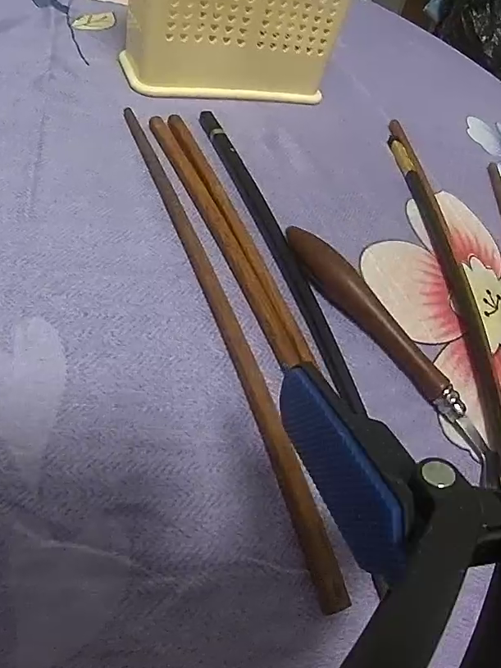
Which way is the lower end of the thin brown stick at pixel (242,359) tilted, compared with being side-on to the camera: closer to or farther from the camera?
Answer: closer to the camera
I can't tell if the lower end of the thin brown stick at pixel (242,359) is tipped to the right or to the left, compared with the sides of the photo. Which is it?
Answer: to the right
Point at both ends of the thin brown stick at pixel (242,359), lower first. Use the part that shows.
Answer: (337,611) and (125,109)
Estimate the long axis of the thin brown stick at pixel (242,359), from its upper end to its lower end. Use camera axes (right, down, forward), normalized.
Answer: (0.38, 0.81, -0.45)
